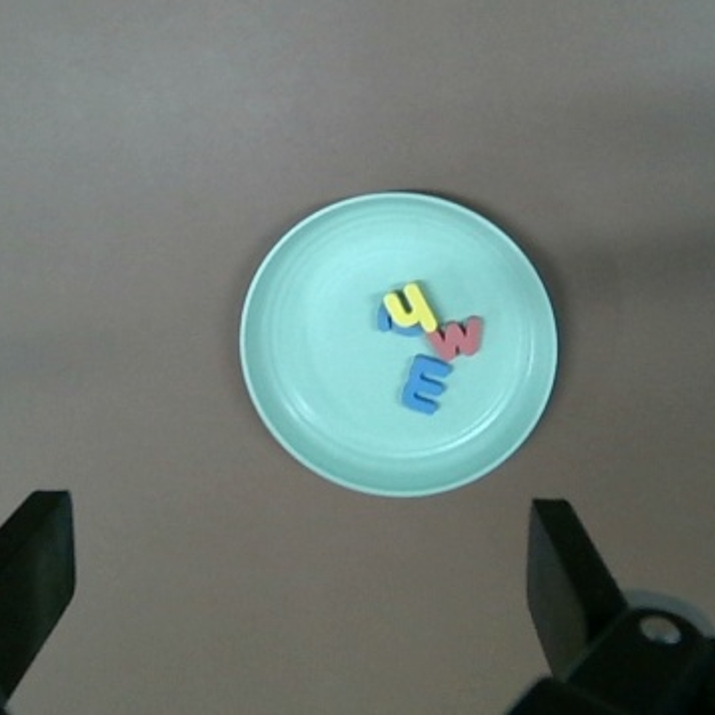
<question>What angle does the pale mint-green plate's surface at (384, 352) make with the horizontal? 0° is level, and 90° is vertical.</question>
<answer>1°</answer>
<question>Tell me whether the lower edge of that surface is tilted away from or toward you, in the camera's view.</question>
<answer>Away</answer>
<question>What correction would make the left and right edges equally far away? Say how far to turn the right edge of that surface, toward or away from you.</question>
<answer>Turn it away from me by 5°</answer>
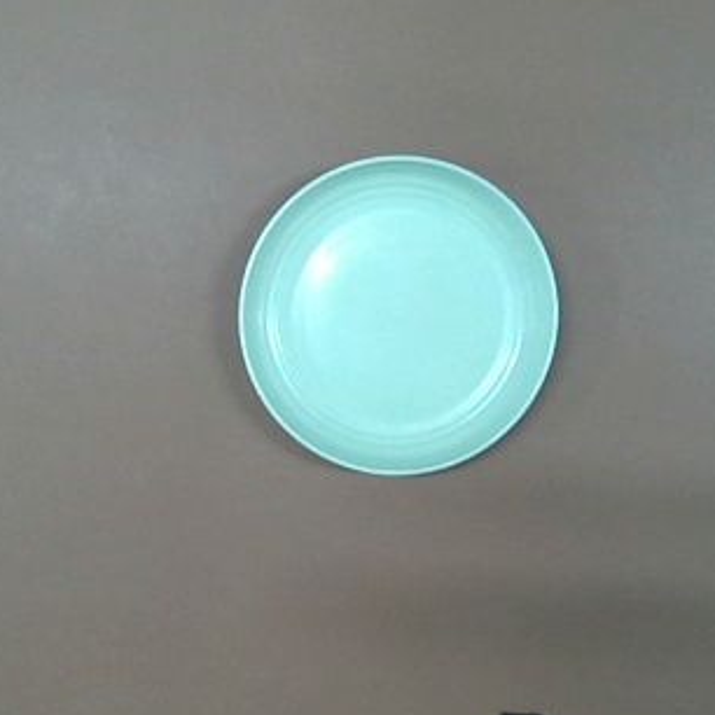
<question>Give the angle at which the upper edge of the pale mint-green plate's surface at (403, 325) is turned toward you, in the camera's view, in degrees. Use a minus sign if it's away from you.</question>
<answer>1</answer>
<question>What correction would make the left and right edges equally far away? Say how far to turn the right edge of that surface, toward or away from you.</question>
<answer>Turn it toward me by 5°</answer>
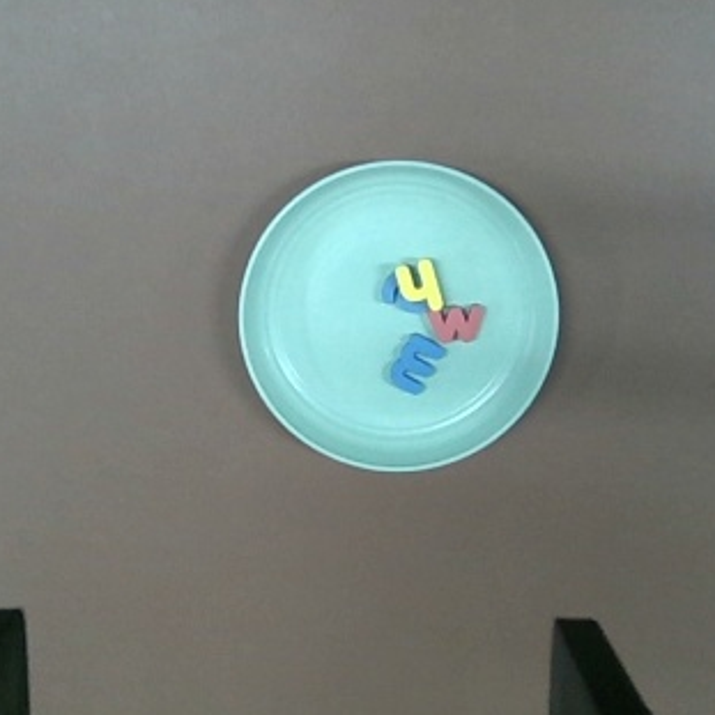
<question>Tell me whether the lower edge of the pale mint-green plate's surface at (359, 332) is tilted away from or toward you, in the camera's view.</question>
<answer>Away</answer>
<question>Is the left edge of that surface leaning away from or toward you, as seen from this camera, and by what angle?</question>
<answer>0°</answer>
